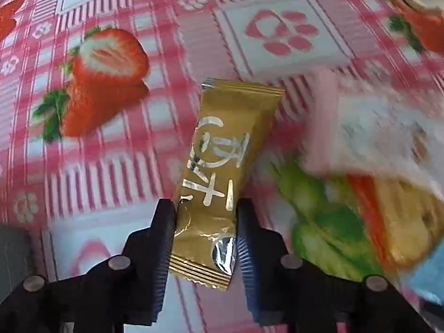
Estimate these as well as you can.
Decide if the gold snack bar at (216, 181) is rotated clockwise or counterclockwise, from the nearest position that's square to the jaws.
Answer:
clockwise
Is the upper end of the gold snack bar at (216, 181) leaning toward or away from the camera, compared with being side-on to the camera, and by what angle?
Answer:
0 degrees
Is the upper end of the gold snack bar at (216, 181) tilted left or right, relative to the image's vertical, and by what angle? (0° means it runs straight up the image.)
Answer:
right by 14 degrees
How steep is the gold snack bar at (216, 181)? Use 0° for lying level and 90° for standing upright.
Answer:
15 degrees
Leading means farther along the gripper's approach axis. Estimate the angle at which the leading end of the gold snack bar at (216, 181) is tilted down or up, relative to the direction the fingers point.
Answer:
up by 67 degrees
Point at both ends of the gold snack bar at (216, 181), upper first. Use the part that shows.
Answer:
(240, 79) and (190, 282)
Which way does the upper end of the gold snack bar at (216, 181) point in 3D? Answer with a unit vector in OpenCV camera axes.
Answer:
(0.23, -0.97, 0.05)
